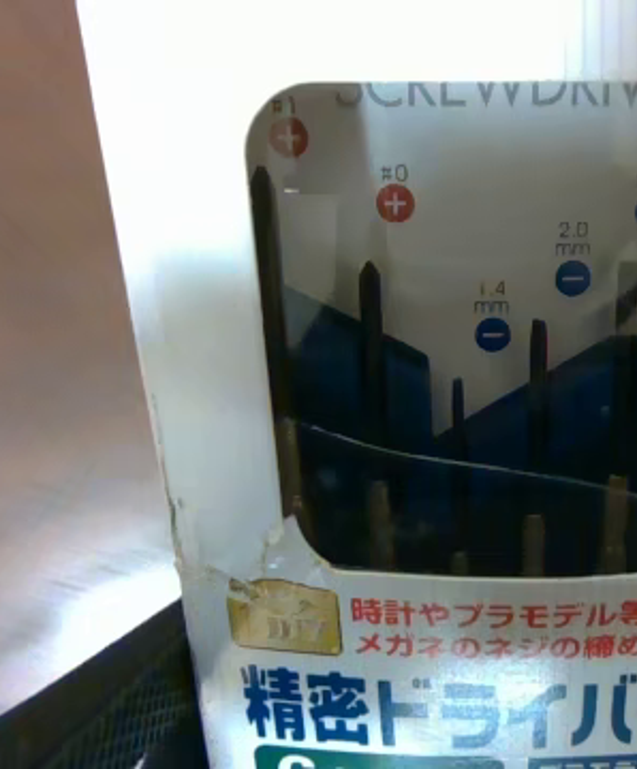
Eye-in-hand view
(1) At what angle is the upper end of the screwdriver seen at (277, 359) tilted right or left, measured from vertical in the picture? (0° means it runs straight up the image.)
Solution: left by 5°
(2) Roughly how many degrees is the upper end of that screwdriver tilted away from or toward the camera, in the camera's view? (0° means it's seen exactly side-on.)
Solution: toward by 14°
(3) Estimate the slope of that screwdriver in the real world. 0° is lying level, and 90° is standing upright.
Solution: 6°
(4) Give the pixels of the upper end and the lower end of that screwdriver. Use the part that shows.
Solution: (260, 167) and (295, 546)
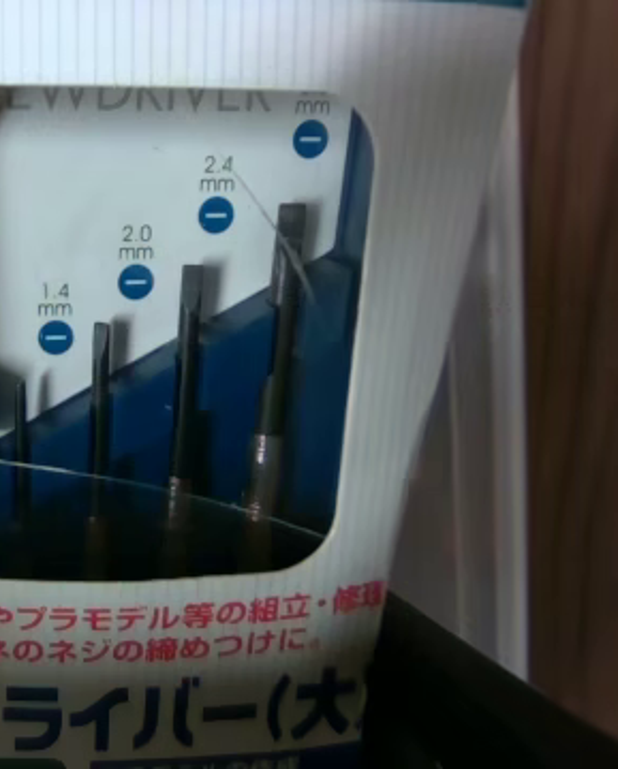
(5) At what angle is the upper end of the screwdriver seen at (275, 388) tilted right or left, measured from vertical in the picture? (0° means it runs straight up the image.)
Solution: right by 6°
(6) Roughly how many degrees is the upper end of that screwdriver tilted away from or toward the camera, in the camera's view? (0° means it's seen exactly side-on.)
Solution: toward by 5°
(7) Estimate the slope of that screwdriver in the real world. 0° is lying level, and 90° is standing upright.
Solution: 7°
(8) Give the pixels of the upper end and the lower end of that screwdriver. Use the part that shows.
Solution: (295, 203) and (254, 570)
